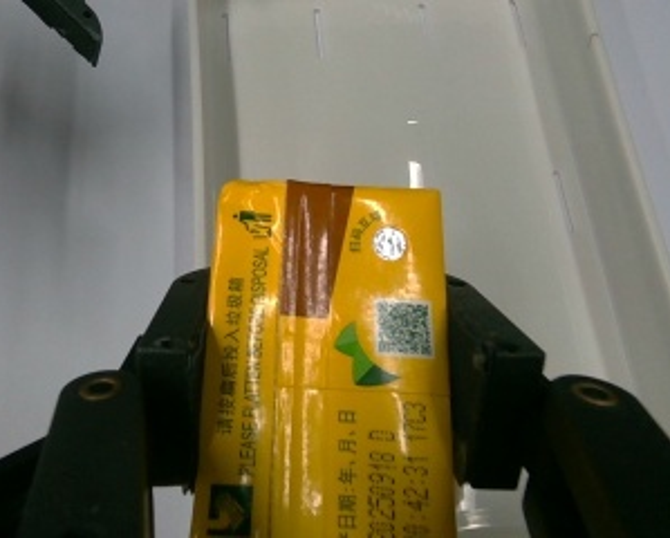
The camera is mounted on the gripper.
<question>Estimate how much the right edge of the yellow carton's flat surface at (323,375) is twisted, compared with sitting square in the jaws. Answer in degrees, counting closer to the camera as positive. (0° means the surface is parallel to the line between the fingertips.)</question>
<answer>2</answer>
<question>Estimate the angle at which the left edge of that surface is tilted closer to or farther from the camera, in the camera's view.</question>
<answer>Closer by 4 deg</answer>
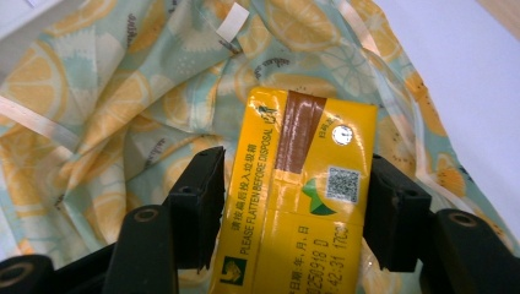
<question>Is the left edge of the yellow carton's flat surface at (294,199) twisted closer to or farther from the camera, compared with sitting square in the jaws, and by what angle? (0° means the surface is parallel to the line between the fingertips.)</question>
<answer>0 deg</answer>
